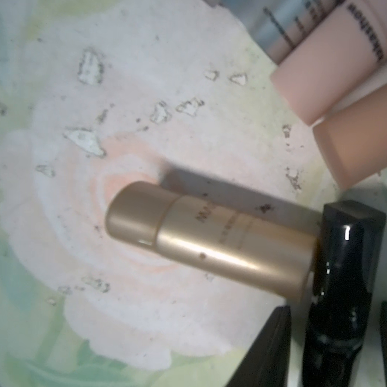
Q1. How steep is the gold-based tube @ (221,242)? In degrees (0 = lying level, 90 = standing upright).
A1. 1 degree

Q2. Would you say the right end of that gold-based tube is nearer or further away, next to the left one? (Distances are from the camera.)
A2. nearer

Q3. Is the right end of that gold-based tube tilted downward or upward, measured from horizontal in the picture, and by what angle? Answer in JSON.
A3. {"direction": "down", "degrees": 19}

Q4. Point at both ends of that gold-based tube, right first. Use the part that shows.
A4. (309,272) and (110,203)

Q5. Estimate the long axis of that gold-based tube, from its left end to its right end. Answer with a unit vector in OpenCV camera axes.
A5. [0.85, 0.33, -0.41]

